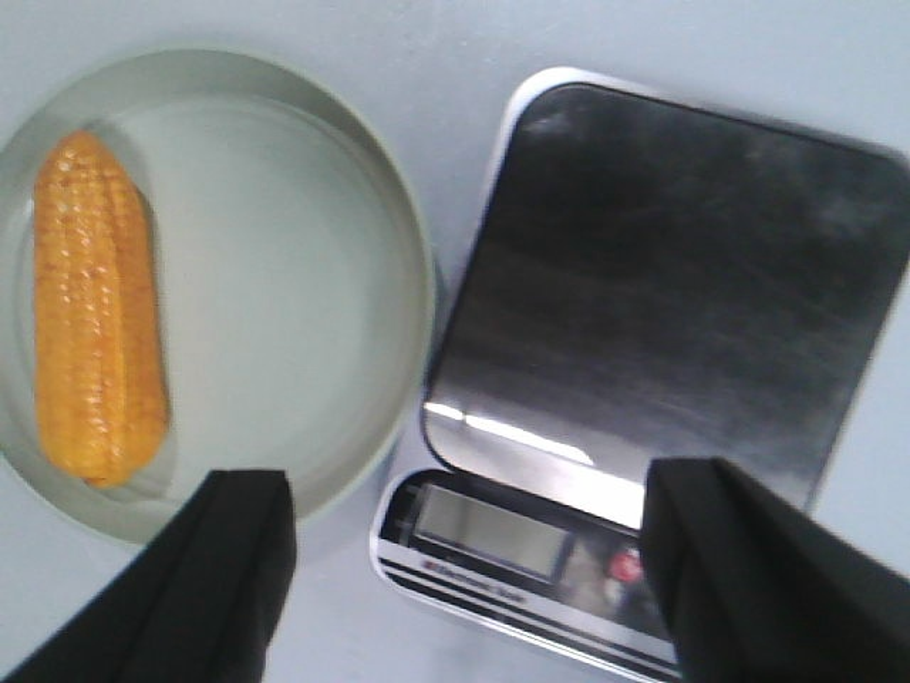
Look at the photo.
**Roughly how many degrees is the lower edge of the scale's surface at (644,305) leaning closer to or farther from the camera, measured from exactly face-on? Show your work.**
Normal (right, down, forward): [-0.12, 0.08, -0.99]
Result: 2° farther

